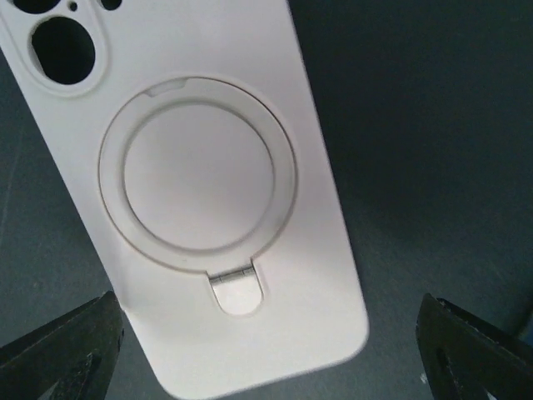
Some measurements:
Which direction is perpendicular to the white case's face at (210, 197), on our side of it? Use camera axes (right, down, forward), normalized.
(0.06, 0.25, -0.97)

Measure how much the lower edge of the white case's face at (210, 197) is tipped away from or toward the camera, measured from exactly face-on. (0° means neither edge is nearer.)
14 degrees away

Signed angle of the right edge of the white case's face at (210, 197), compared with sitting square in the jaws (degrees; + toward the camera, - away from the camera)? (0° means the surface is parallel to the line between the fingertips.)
-4

